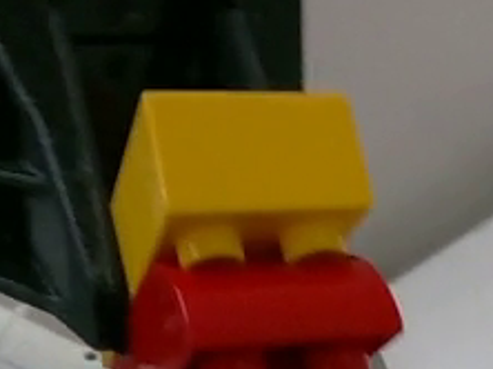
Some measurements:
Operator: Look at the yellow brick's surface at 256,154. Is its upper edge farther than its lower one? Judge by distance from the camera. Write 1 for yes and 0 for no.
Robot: 1
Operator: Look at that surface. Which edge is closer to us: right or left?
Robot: Left.
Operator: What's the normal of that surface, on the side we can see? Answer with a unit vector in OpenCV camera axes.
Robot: x=0.29, y=-0.52, z=-0.80
